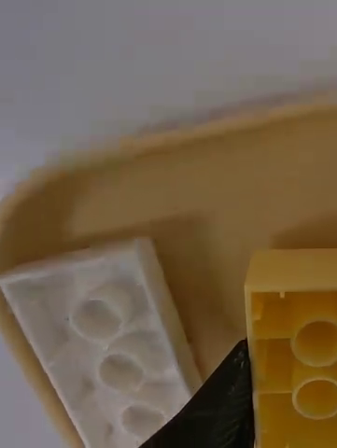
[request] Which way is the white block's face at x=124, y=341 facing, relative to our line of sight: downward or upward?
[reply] Downward.
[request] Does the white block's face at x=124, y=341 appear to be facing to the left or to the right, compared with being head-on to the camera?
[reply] To the left.
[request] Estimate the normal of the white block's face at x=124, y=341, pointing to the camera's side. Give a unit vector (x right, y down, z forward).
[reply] (-0.24, 0.29, -0.93)
